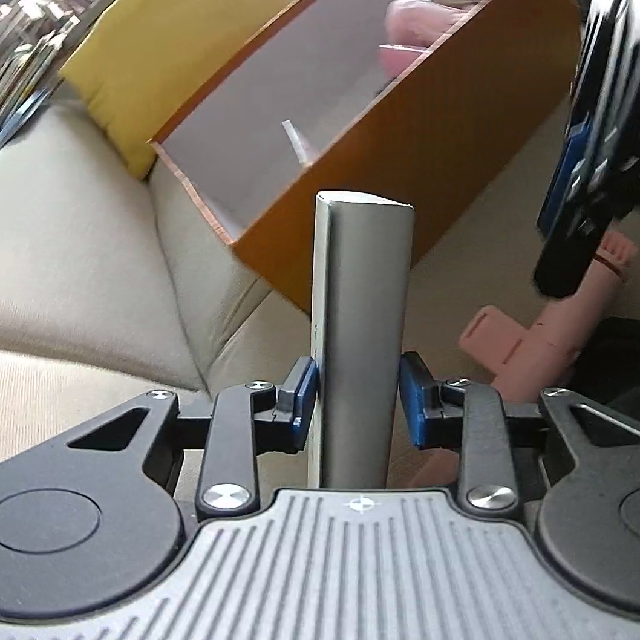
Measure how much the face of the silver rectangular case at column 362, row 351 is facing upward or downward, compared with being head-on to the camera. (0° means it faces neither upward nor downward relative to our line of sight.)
15° downward.

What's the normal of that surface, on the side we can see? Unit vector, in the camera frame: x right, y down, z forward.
x=-0.02, y=0.19, z=-0.98

